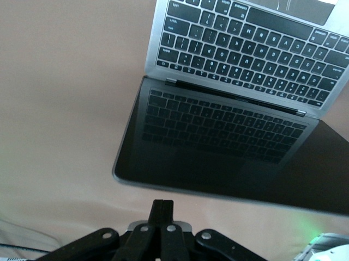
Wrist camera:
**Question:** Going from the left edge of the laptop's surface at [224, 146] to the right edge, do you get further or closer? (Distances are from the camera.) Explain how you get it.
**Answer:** Normal (right, down, forward): (0.25, -0.82, -0.51)
Result: further

